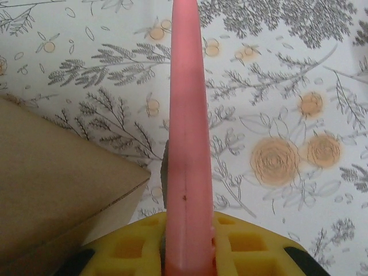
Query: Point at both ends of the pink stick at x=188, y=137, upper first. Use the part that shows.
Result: x=188, y=0 and x=188, y=275
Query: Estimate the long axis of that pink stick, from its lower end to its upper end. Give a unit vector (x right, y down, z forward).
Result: x=0.00, y=-0.96, z=0.27
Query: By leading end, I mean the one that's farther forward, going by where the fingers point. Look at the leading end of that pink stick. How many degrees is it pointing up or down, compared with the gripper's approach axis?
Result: 49 degrees up
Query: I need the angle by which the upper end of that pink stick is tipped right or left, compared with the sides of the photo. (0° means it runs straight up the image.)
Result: 0 degrees
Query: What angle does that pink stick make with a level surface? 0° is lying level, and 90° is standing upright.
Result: 12 degrees
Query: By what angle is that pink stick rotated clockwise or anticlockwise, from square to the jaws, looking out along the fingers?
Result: 1 degree clockwise
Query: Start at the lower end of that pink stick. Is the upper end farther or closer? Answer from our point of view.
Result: farther
